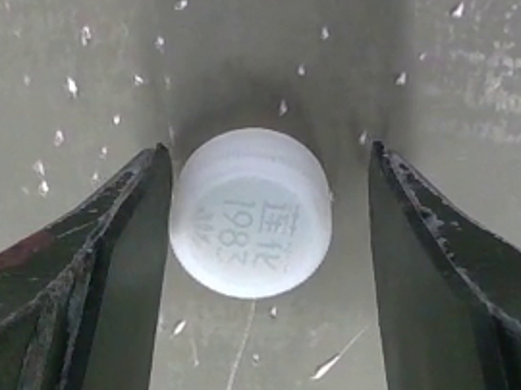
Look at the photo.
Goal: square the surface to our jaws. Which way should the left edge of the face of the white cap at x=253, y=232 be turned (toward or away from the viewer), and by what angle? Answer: Turn it 1° away from the viewer
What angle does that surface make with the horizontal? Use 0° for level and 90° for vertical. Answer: 8°
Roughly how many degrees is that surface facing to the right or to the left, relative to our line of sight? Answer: 1° to the left
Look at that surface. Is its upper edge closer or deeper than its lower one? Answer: Closer
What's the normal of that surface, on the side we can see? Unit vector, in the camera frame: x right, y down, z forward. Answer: [-0.01, 0.37, -0.93]
